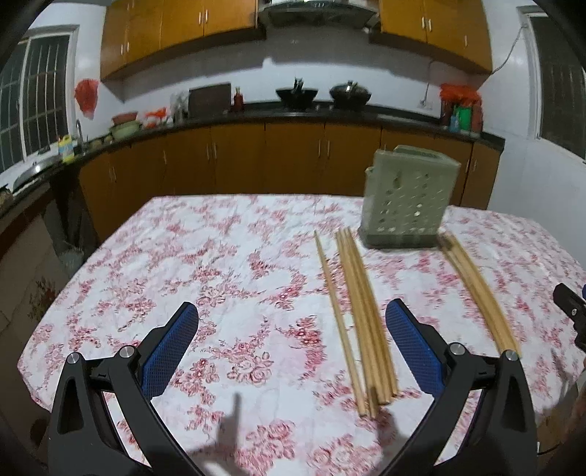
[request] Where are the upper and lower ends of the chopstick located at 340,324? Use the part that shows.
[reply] 314,231 and 363,415
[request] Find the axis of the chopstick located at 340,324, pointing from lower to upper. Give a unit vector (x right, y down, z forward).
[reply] (-0.07, -0.55, 0.83)
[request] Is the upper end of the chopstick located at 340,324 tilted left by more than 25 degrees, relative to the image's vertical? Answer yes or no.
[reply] No
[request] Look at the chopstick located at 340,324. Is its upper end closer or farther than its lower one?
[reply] Farther
